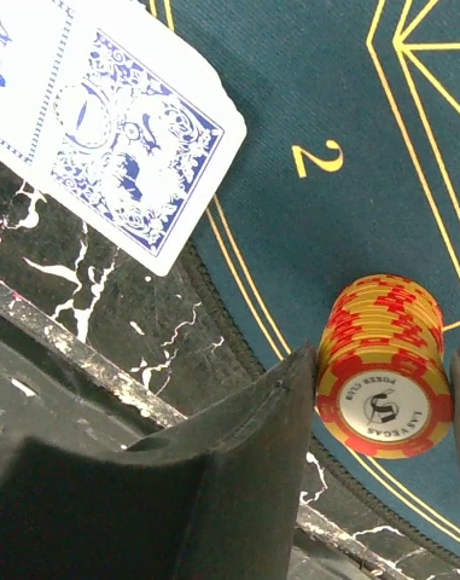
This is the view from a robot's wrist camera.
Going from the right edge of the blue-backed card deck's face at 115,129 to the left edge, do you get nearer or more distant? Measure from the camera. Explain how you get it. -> Normal (right, down, forward): [-0.45, 0.44, -0.78]
Result: More distant.
